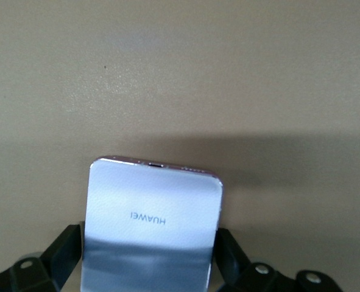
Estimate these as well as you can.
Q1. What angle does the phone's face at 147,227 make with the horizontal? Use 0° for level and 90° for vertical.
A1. 1 degree

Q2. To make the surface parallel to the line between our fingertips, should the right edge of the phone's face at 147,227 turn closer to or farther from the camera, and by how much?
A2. Turn it 6 degrees farther from the camera

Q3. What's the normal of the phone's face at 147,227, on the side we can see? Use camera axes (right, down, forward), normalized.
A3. x=-0.04, y=0.07, z=-1.00

